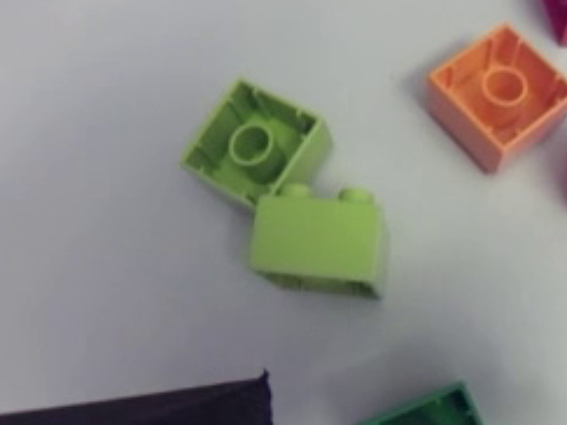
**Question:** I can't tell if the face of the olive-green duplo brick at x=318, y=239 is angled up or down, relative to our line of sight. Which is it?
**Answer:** up

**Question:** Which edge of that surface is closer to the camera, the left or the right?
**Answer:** the right edge

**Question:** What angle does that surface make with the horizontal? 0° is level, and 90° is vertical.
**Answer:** 1°

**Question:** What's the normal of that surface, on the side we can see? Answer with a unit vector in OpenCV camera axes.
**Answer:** (-0.25, -0.27, -0.93)

